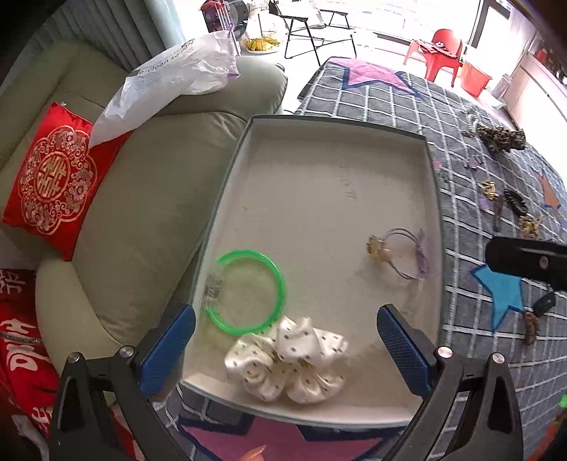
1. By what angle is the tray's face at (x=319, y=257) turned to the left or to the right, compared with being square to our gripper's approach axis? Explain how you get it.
Normal (right, down, forward): x=-0.12, y=-0.37, z=-0.92
Fingers: x=0.00, y=-0.21, z=0.98
Result: 8° left
